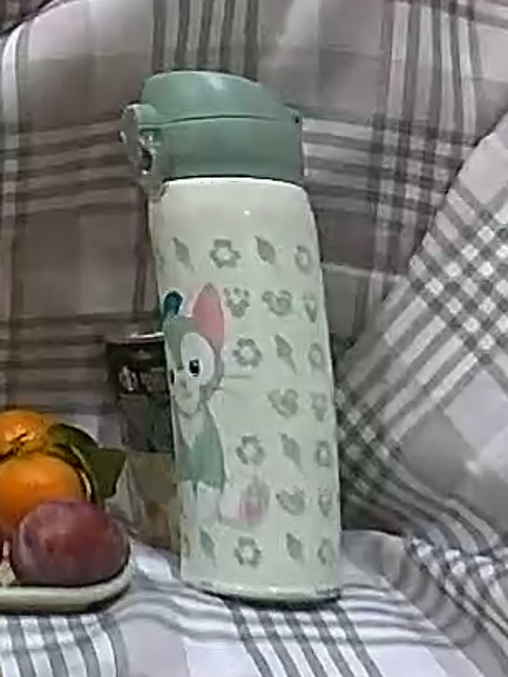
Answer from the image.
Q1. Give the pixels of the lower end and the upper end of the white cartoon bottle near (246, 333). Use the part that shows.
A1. (275, 602) and (189, 70)

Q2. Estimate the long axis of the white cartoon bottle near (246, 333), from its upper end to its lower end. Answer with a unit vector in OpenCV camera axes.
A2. (0.09, 0.99, -0.04)

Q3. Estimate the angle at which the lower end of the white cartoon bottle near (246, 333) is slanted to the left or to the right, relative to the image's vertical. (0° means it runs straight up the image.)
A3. to the right by 9°

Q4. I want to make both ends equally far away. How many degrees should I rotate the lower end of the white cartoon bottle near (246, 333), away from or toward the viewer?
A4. turn it away from the viewer by 3°

